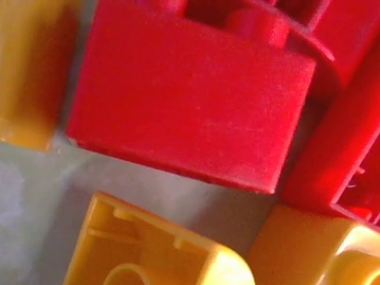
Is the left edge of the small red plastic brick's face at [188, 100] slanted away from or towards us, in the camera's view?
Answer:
towards
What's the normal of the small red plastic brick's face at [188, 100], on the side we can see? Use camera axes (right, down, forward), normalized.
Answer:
x=0.22, y=-0.05, z=-0.97
